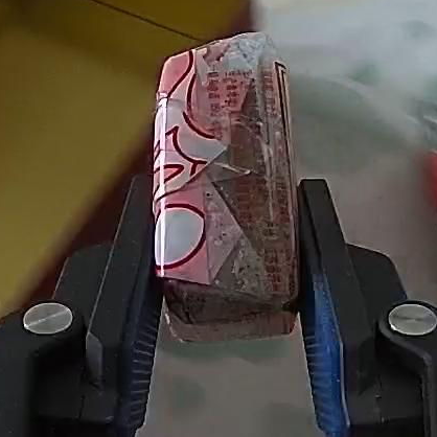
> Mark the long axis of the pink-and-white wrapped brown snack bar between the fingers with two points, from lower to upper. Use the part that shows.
column 235, row 340 and column 212, row 34
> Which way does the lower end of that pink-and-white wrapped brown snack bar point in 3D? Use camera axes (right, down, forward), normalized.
x=0.07, y=0.94, z=-0.33
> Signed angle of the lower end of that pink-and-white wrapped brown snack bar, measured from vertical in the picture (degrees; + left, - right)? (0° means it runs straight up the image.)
-4
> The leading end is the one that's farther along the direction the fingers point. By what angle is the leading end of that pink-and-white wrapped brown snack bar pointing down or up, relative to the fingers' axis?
up by 39 degrees
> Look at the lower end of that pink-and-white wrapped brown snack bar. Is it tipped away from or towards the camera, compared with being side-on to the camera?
towards the camera
